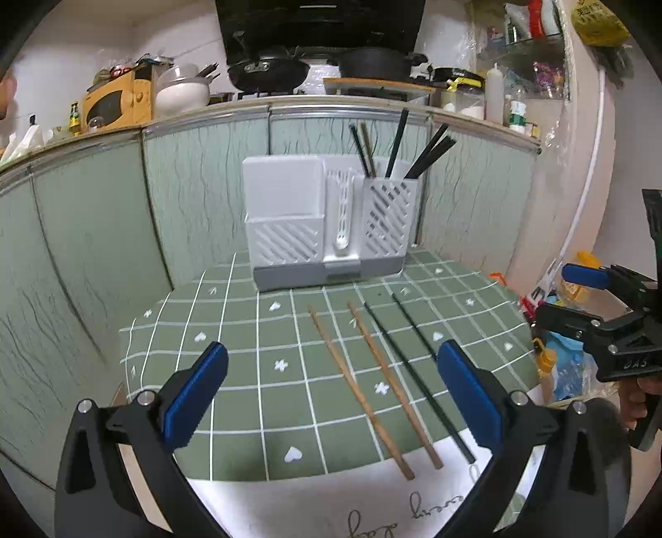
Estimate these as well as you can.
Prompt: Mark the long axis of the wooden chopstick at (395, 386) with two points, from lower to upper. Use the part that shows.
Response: (440, 468) and (347, 302)

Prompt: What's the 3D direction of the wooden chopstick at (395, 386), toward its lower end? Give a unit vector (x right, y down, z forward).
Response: (0.30, 0.52, -0.80)

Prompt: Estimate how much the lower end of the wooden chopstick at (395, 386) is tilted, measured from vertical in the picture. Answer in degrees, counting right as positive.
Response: 29

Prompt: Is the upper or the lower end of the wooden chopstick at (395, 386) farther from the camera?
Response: The upper end

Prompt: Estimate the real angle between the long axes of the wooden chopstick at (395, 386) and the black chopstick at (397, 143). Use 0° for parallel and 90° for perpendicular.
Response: 64°

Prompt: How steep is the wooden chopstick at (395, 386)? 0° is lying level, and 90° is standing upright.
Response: 1°

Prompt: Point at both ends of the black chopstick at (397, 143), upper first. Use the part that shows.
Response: (406, 108) and (387, 177)

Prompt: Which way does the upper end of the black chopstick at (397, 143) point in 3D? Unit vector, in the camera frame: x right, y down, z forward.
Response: (0.06, -0.51, -0.86)

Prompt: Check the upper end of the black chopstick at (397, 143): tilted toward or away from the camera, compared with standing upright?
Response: Toward the camera

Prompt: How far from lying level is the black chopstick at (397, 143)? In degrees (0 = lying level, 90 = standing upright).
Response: 63°

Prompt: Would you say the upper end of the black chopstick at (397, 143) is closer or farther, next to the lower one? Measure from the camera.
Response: Closer

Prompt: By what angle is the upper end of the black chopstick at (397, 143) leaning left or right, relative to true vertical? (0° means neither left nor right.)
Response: Right by 9°

